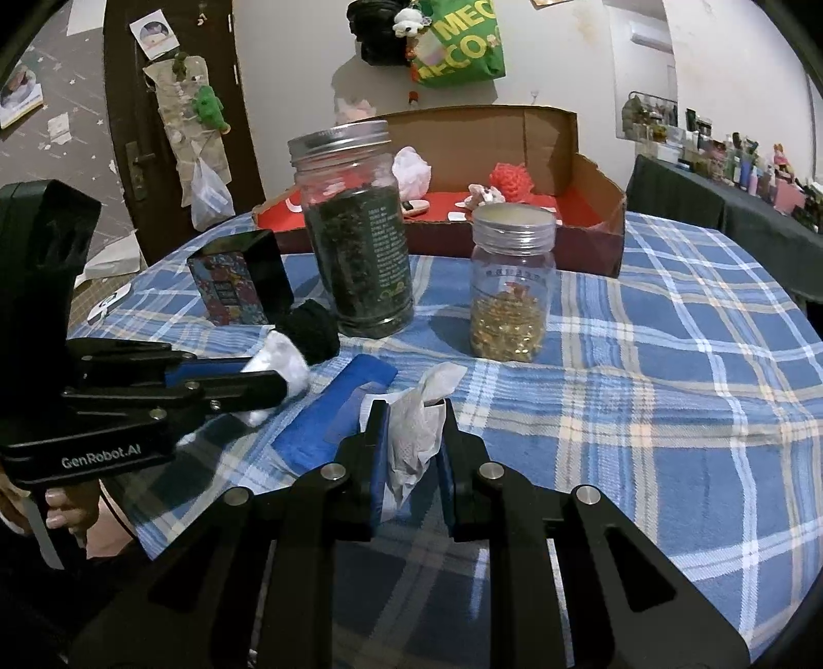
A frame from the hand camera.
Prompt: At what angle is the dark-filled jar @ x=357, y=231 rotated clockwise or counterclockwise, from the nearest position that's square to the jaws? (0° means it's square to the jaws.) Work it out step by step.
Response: Ends: lower x=380, y=337; upper x=338, y=126
Axis, upper to lower (right, down, forward): [0.12, 0.80, 0.58]
Fingers: [-0.01, -0.27, 0.96]
Result: 8° counterclockwise

